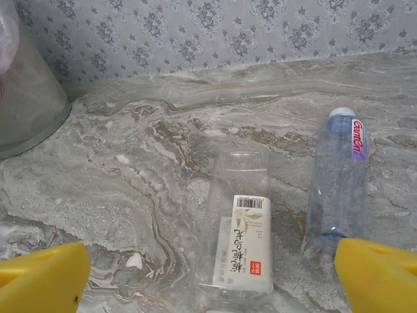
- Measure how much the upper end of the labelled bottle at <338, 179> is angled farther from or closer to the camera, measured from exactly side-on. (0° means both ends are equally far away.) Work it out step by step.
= Ends: upper <342, 107>; lower <334, 252>
Axis, lower to upper (right, down, forward): (0.31, -0.79, 0.52)
Result: 35° farther.
